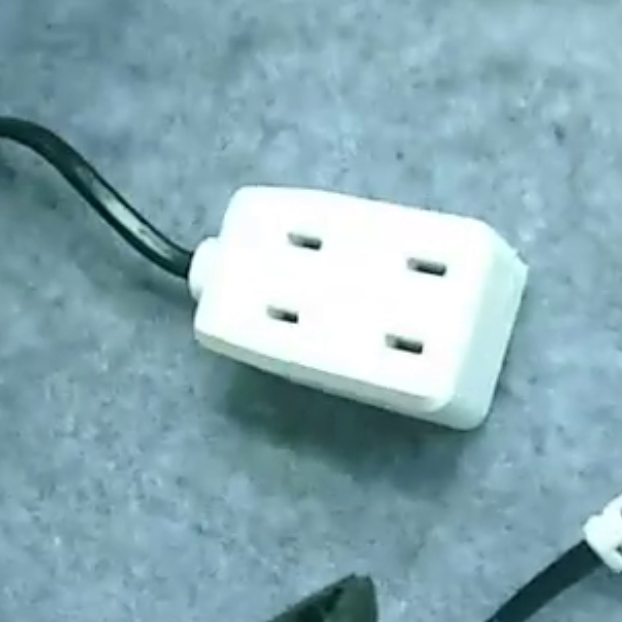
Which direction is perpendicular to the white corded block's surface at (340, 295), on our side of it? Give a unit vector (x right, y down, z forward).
[-0.48, -0.26, -0.84]
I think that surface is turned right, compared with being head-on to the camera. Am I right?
No.
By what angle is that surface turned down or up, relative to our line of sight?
Up by 18°.
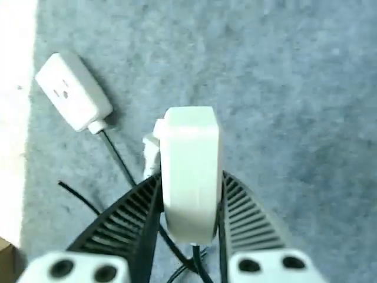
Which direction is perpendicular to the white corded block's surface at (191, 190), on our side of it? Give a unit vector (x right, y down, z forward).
[-0.09, 0.38, -0.92]
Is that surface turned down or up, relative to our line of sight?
Down.
